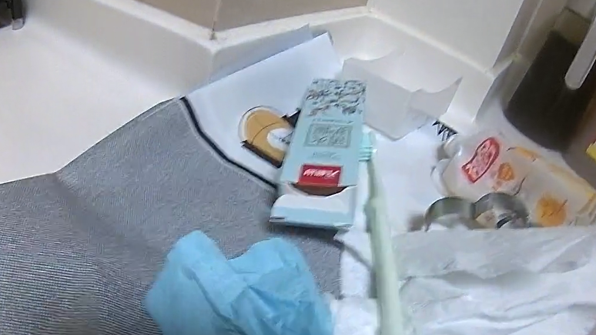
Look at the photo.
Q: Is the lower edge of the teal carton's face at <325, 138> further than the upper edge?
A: no
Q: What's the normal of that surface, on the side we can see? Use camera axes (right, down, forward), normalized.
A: [0.00, -0.82, -0.57]
